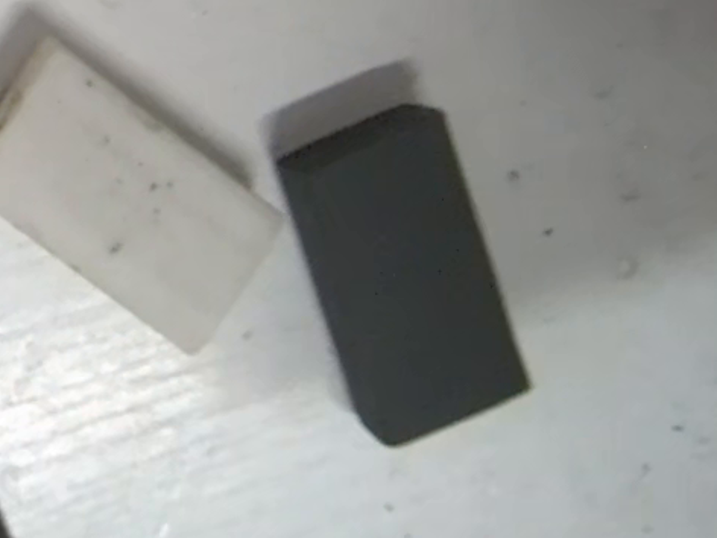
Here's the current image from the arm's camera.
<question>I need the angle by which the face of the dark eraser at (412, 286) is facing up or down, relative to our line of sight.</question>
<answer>down by 23 deg</answer>
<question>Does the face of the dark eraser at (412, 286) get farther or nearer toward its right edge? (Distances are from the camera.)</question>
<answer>farther</answer>
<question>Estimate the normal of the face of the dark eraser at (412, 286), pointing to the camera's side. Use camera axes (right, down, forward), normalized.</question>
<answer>[0.50, 0.33, -0.80]</answer>
